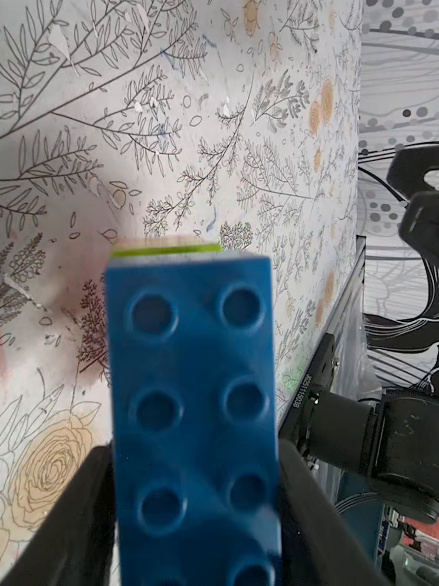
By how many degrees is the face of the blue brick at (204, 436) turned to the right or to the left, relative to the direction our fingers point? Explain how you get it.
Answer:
Normal (right, down, forward): [0.19, 0.13, -0.97]
Fingers: [-0.07, -0.57, 0.82]
Result: 7 degrees right.
